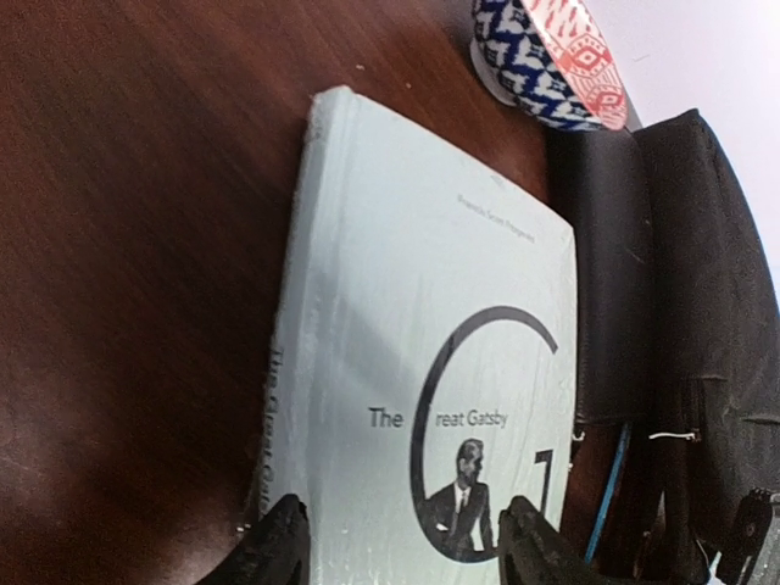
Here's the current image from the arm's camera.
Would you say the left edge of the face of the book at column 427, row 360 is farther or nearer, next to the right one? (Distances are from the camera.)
nearer
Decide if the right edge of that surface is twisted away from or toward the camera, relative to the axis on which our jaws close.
away from the camera
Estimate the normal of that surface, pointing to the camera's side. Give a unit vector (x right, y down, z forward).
(0.62, -0.11, -0.78)
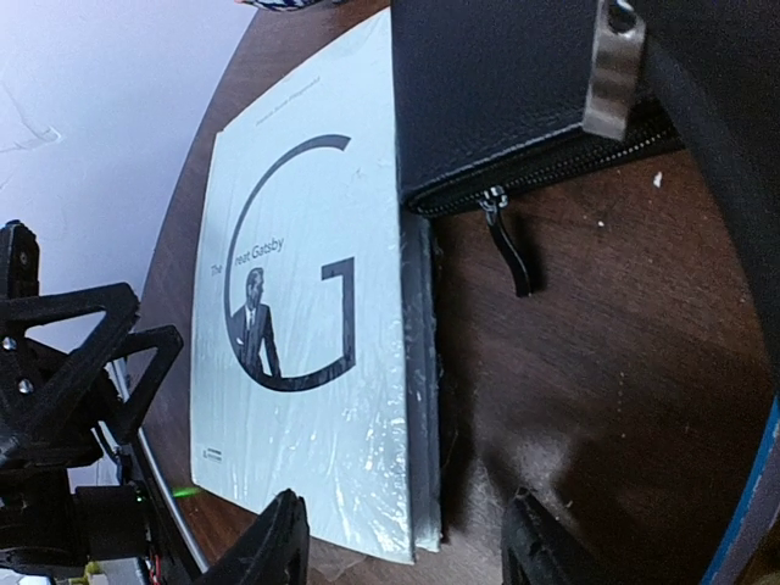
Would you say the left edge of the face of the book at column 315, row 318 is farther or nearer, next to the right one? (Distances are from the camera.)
farther
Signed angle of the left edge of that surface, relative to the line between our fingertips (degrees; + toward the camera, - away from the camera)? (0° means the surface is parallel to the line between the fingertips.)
-37
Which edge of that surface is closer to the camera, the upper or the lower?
the lower edge
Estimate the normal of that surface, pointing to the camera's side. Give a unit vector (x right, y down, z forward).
(-0.62, -0.16, -0.77)
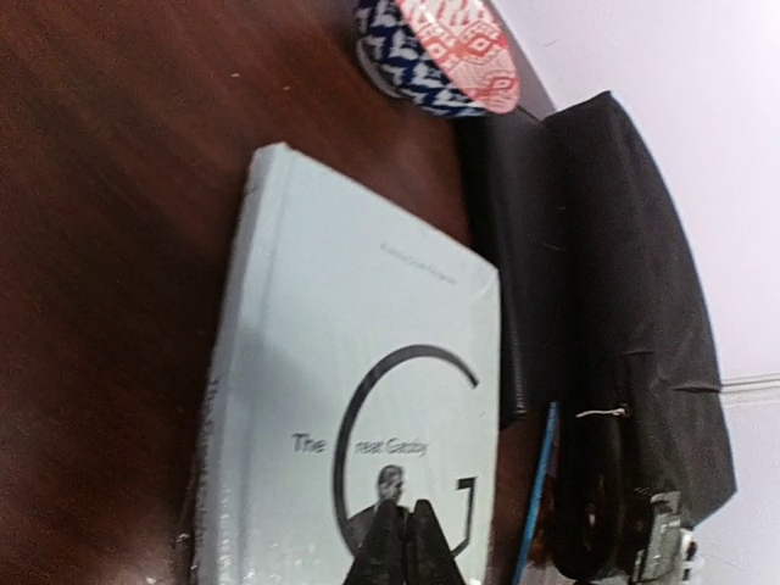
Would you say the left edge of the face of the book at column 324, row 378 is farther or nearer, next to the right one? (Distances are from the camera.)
nearer
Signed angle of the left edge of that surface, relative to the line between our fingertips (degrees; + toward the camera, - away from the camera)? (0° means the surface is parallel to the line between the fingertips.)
47
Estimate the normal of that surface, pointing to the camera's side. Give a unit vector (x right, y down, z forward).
(0.70, -0.16, -0.69)
